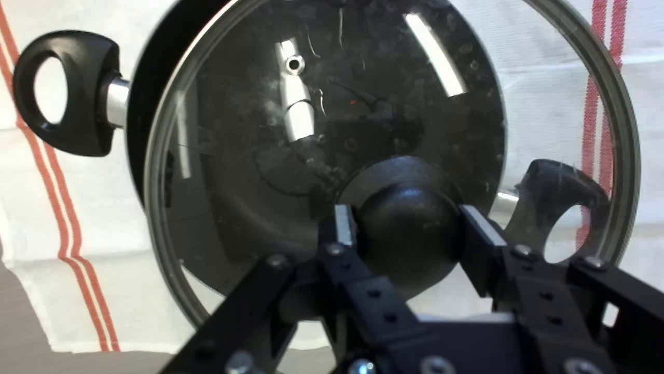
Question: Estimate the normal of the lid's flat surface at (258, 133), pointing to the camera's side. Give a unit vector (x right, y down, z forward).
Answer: [0.00, 0.25, -0.97]

